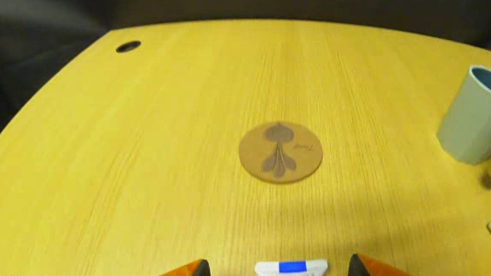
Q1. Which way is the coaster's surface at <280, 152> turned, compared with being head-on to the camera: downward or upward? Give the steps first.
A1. Normal (right, down, forward): [-0.08, -0.69, -0.72]
Result: Upward.

